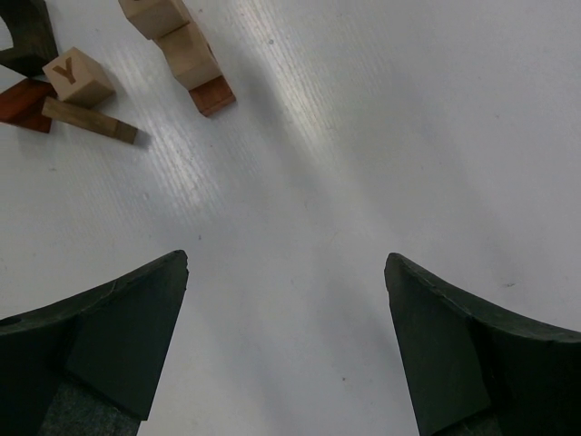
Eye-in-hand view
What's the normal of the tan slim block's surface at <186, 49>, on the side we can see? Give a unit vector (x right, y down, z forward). [-0.09, 0.04, -0.99]
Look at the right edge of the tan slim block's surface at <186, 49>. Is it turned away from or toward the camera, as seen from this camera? Toward
